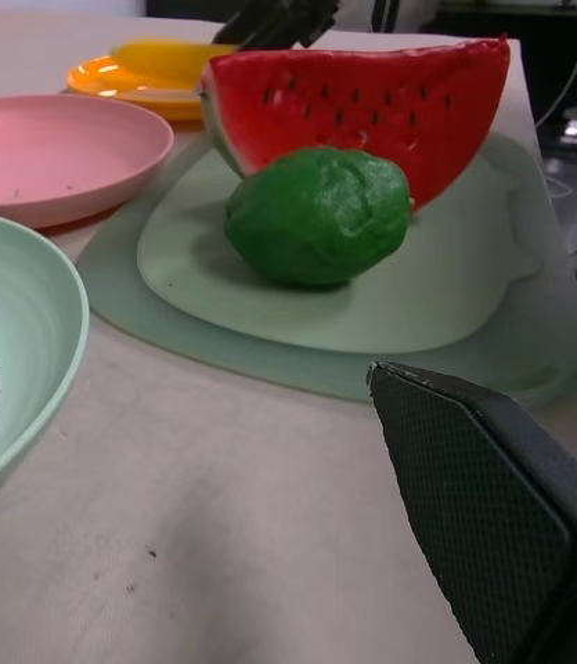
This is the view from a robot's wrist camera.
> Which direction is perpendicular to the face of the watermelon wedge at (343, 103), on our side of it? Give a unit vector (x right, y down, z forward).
(-0.12, 0.20, -0.97)
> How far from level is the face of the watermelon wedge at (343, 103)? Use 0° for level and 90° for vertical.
64 degrees
